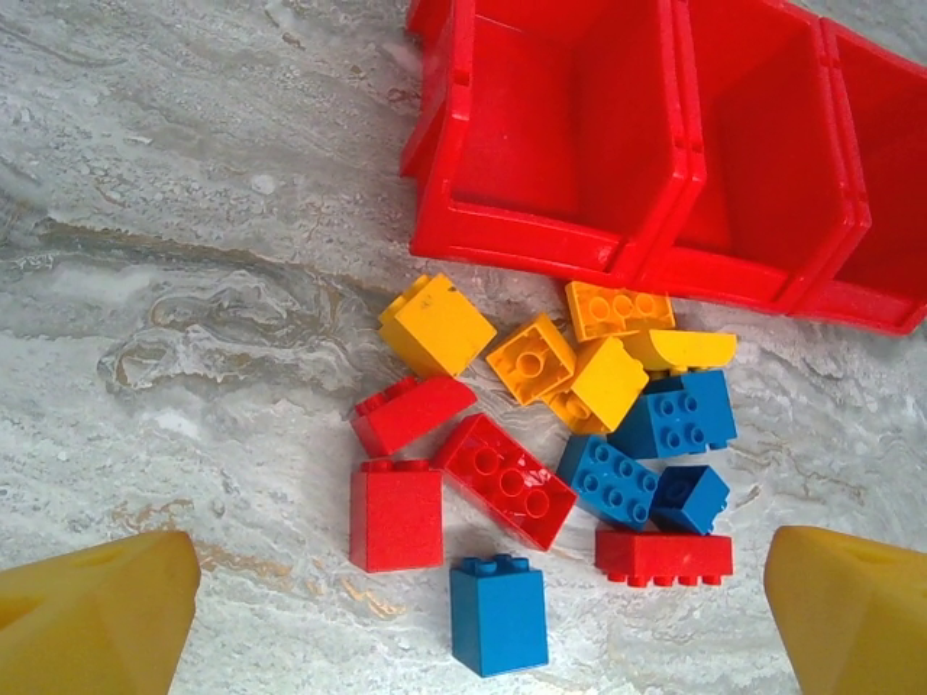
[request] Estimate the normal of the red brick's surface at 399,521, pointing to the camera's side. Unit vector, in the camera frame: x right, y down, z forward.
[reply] [0.36, -0.21, -0.91]
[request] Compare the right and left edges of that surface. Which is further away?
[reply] The right edge
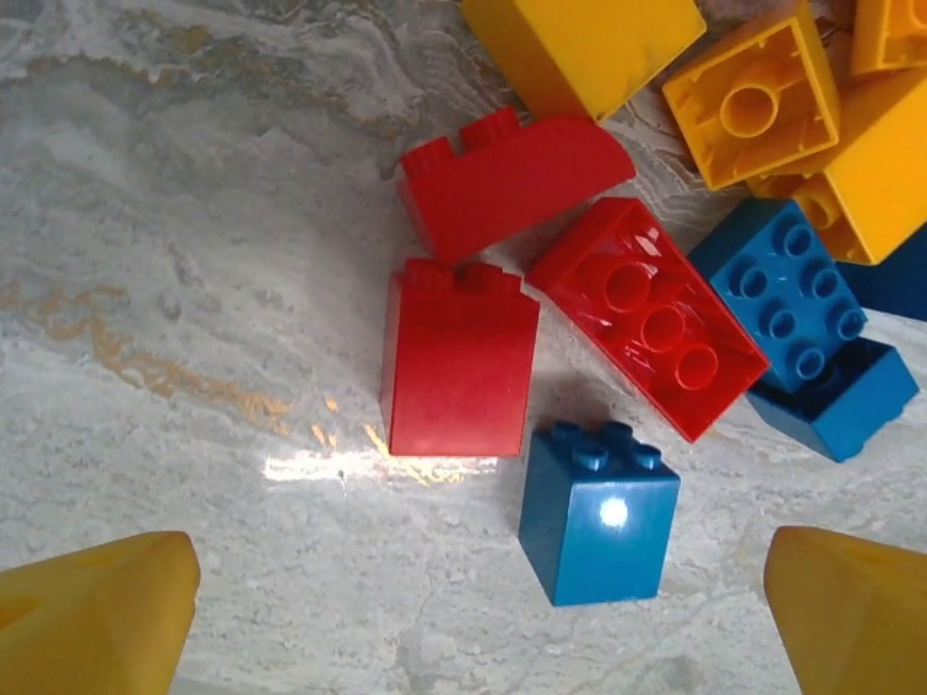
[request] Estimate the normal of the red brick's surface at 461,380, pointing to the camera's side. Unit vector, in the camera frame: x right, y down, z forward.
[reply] [0.18, 0.25, -0.95]
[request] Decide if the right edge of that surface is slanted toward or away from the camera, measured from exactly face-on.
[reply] Away from the camera
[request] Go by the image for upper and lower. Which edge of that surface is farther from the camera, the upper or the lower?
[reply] The lower edge
